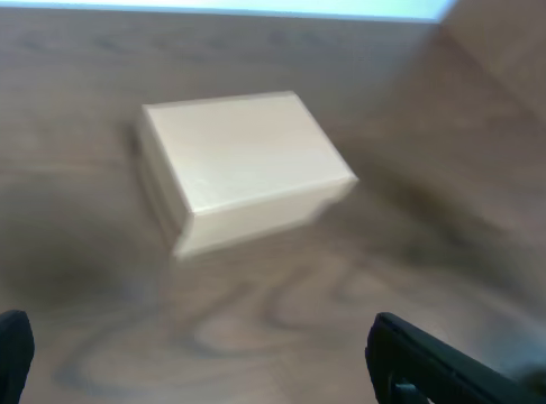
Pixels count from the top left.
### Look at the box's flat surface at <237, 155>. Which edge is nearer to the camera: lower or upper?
Lower.

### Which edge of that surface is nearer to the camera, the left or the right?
Left.

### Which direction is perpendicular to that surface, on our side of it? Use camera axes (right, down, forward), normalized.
[0.39, -0.54, -0.75]

